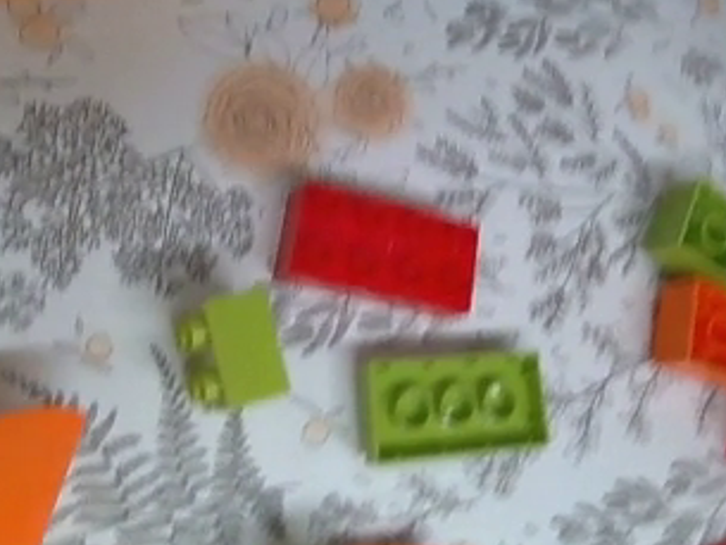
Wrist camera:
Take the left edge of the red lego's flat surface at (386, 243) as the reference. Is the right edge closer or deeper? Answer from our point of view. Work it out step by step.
Normal (right, down, forward): [0.35, -0.09, -0.93]
Result: Deeper.
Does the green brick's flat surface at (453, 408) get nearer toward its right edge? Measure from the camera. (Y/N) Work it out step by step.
Normal (right, down, forward): [0.38, -0.16, -0.91]
Result: N
